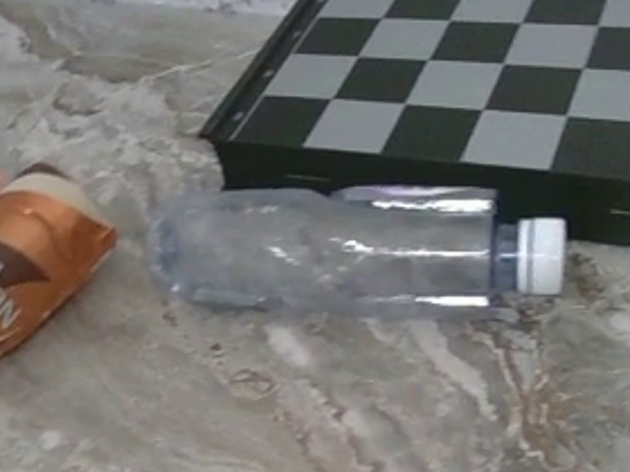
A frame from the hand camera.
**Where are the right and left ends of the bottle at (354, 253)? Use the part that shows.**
(564, 257) and (149, 249)

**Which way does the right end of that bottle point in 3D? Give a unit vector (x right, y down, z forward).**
(0.97, 0.01, -0.24)

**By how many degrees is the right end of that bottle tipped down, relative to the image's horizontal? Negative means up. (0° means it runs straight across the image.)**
1

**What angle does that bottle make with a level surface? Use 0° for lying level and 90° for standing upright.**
1 deg

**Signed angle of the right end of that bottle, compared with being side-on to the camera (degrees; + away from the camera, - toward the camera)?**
-12

